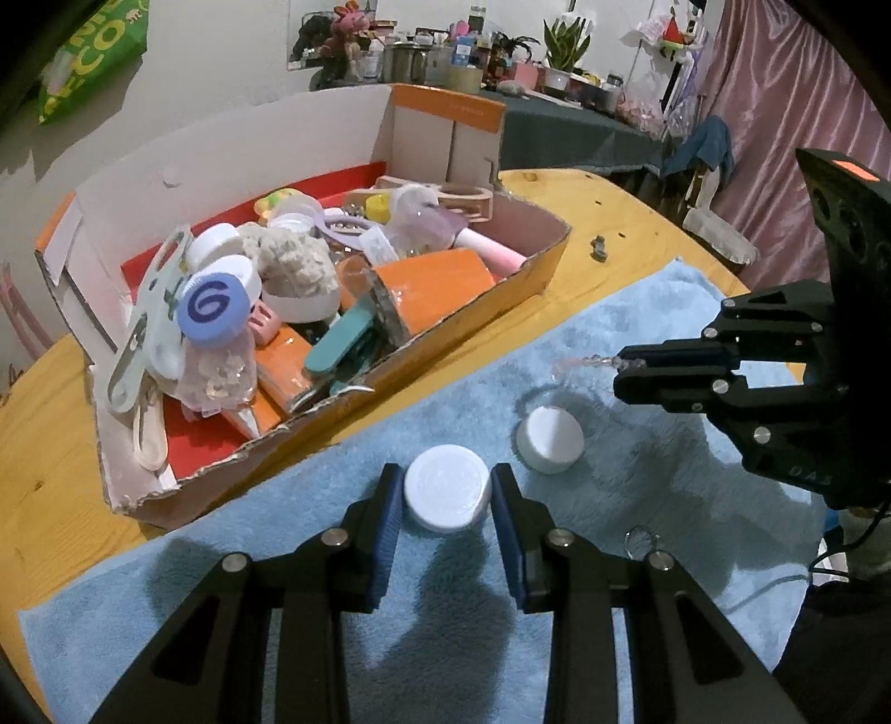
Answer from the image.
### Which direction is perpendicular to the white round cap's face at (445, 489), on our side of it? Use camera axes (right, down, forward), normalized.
(0.12, -0.44, -0.89)

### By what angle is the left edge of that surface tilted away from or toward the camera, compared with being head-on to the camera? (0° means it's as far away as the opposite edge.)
7° toward.

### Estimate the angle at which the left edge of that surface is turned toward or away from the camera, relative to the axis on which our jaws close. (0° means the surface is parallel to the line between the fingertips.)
6° toward.

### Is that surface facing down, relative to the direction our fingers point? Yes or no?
No.

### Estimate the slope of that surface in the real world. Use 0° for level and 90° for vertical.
10°.

